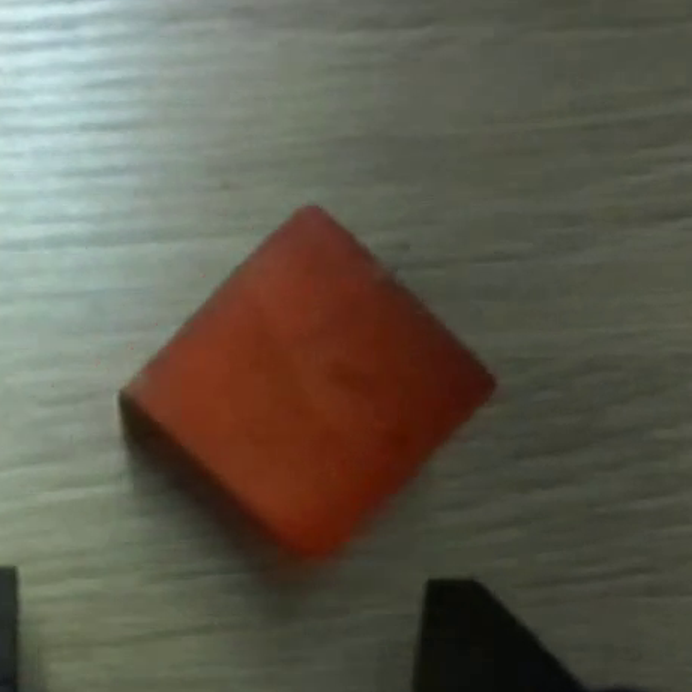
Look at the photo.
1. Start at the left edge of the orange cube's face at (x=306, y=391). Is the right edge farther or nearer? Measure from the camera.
farther
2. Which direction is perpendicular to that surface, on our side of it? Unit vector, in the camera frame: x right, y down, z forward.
x=0.22, y=-0.10, z=-0.97
